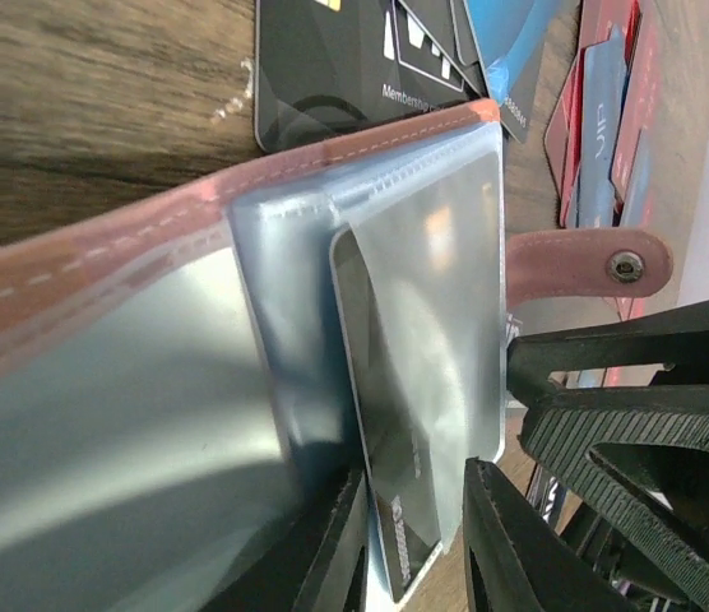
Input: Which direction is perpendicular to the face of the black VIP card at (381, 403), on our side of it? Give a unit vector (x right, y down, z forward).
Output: x=0.73, y=0.20, z=-0.65
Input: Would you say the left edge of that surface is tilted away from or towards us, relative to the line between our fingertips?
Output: Towards.
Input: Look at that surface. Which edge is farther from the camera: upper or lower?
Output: Lower.
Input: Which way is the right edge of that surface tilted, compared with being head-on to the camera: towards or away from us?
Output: Away.
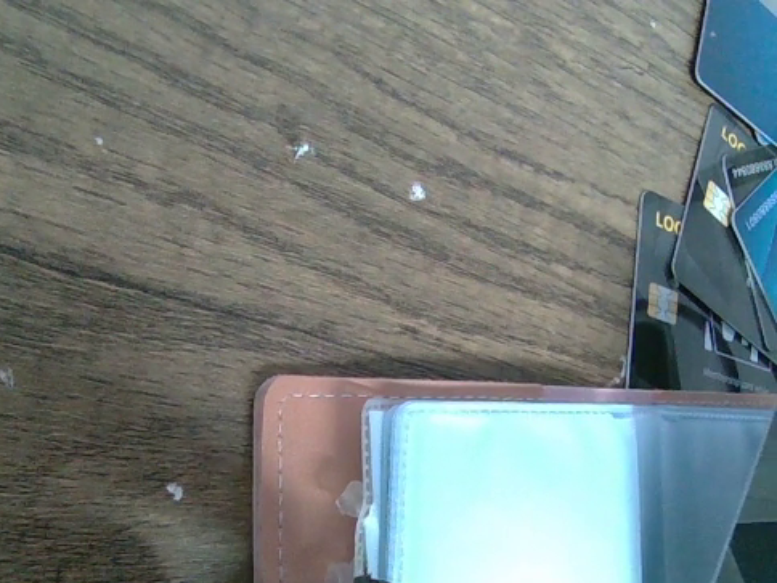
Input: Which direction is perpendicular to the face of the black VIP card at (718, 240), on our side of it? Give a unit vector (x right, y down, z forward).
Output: x=0.55, y=-0.20, z=-0.81
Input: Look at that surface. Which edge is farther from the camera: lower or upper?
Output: Upper.
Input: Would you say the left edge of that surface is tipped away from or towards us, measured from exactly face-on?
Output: Towards.
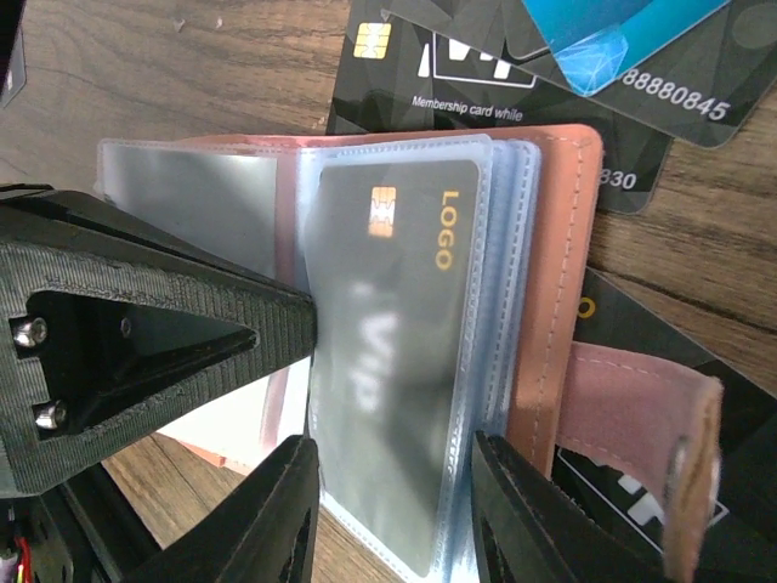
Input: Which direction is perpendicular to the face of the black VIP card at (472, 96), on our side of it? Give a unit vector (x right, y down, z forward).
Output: x=-0.62, y=0.05, z=-0.79
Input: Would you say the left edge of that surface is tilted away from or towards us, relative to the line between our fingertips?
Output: Away.
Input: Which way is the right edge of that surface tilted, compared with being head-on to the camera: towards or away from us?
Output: Towards.
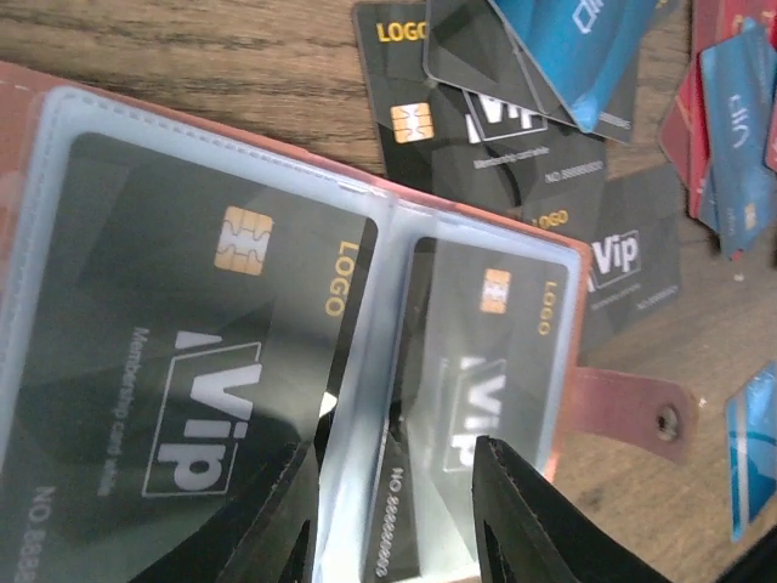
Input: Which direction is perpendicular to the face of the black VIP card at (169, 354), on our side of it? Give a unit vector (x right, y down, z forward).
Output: x=0.47, y=0.08, z=-0.88
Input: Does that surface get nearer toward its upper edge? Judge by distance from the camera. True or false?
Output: True.
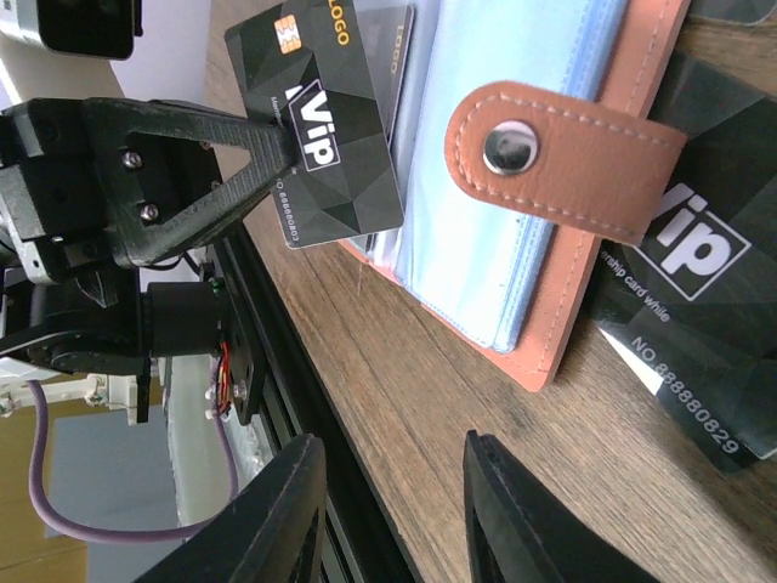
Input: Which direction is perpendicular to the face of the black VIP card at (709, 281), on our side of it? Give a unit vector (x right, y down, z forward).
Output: x=-0.85, y=0.03, z=-0.52
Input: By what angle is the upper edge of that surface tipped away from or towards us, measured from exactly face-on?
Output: 1° towards.
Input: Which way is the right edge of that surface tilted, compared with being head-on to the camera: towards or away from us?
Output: Towards.
